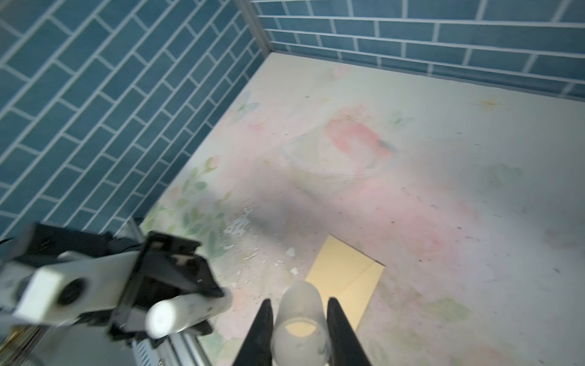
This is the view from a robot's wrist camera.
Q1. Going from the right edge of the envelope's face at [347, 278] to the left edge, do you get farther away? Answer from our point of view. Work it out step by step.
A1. Normal (right, down, forward): x=-0.41, y=-0.44, z=-0.80
Result: Yes

